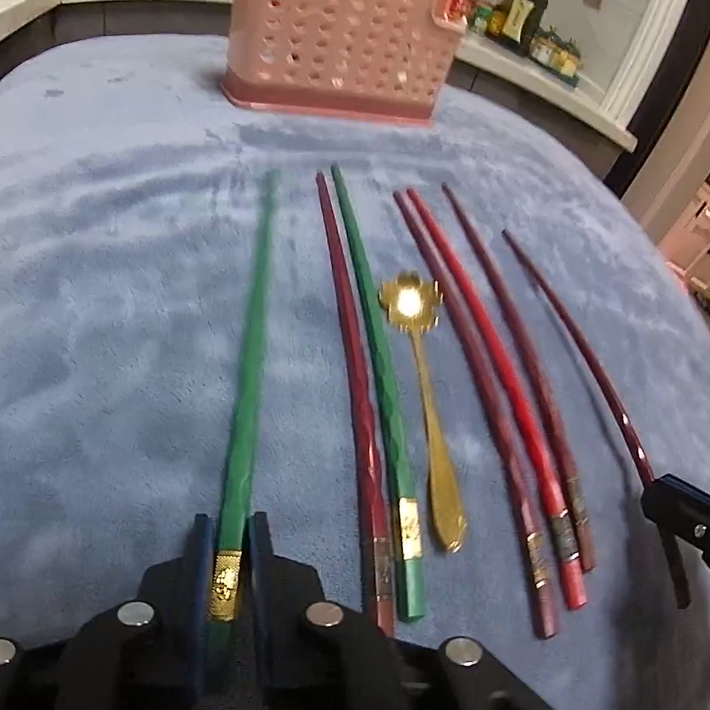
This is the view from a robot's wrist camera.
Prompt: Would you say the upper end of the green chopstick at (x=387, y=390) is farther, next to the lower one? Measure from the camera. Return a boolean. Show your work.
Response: Ends: upper (x=333, y=165); lower (x=413, y=620)
Axis, lower to upper (right, down, forward): (-0.13, -0.81, 0.57)
Result: true

